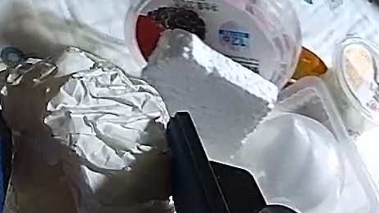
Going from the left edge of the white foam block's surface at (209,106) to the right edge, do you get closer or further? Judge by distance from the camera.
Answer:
closer
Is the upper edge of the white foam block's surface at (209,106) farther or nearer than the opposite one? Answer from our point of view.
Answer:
nearer
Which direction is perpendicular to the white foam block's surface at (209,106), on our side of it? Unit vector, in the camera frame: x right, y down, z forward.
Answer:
x=-0.24, y=0.69, z=-0.68
